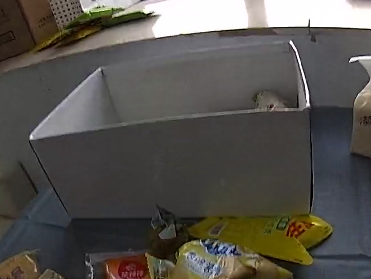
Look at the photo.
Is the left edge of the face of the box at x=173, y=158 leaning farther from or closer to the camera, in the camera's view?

Farther from the camera.

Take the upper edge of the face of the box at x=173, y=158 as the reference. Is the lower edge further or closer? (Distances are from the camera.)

Further.

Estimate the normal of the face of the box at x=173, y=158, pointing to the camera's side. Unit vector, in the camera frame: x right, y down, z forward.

x=-0.20, y=0.53, z=-0.82

